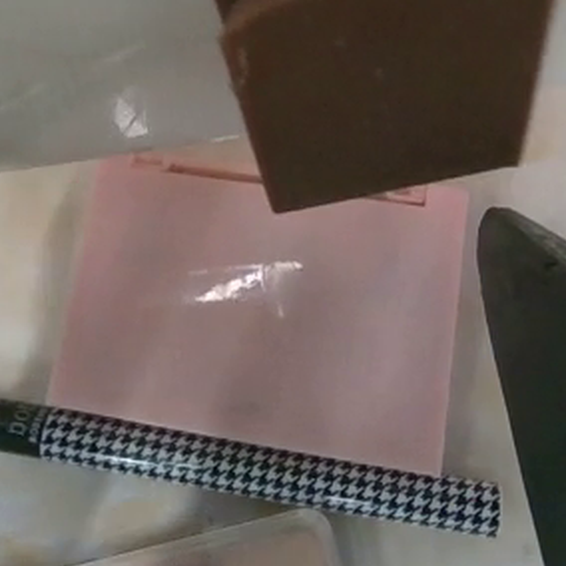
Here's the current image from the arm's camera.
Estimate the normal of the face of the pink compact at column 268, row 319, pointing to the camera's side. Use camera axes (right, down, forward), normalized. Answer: (-0.12, -0.08, -0.99)
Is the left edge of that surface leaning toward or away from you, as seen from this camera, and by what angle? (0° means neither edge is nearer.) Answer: Away by 8 degrees
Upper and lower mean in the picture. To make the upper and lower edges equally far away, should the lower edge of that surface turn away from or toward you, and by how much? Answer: Turn it away from me by 2 degrees
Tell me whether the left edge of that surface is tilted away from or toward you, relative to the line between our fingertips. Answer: Away
